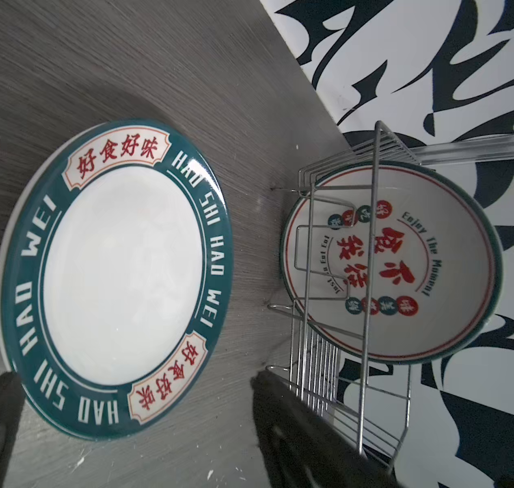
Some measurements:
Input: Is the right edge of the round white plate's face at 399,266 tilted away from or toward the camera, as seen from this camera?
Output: toward
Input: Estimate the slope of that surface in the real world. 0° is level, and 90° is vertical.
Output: 72 degrees
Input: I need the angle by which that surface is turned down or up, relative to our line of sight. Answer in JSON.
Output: {"direction": "down", "degrees": 3}
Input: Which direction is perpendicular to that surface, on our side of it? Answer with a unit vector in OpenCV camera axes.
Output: [-0.70, 0.01, -0.72]
